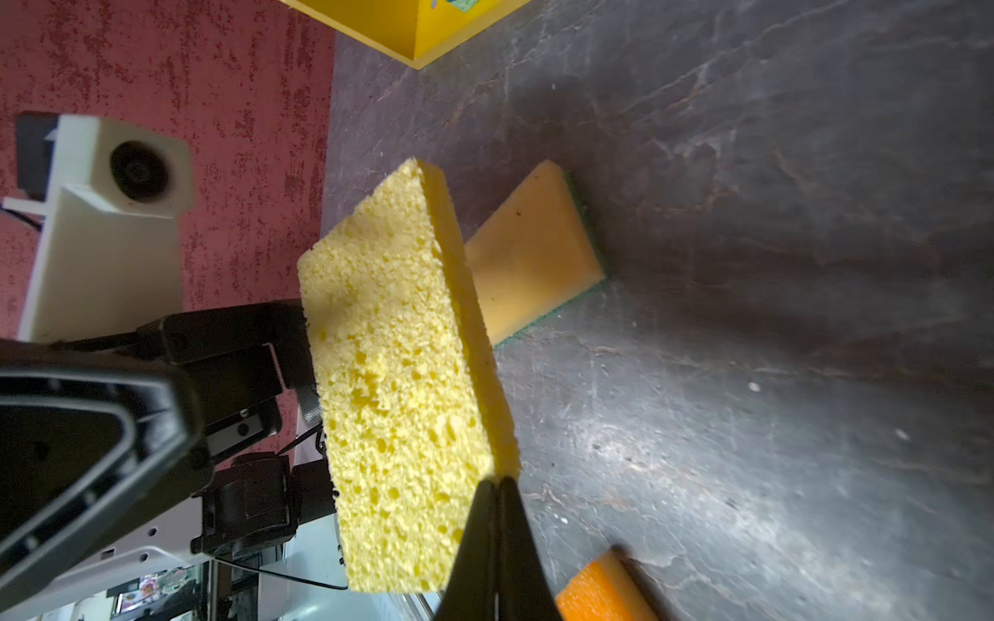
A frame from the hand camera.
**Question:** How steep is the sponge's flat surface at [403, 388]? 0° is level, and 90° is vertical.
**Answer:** 16°.

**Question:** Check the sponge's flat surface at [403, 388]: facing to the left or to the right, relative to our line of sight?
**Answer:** To the left.

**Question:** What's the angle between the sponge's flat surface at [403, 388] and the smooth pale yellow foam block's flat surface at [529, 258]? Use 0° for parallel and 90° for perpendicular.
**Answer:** 15°.

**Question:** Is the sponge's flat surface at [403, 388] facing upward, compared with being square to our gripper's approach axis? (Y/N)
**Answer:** Y

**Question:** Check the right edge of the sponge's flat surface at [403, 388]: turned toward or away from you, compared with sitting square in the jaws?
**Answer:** Toward me.

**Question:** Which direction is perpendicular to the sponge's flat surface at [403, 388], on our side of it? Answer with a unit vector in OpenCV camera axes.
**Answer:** [-0.54, -0.04, -0.84]

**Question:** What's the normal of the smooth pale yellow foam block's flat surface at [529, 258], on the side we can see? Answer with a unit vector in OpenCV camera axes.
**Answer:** [-0.74, -0.01, -0.67]

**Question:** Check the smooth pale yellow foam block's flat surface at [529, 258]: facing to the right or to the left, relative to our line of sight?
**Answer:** To the left.

